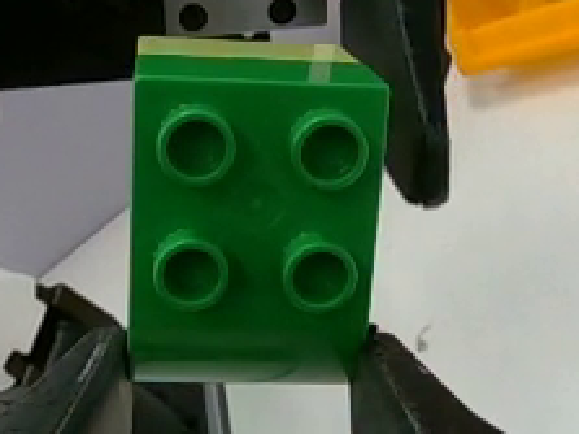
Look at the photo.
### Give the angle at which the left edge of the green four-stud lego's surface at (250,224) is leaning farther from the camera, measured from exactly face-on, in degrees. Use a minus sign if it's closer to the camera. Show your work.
Normal (right, down, forward): (0.10, 0.26, -0.96)
Result: -4

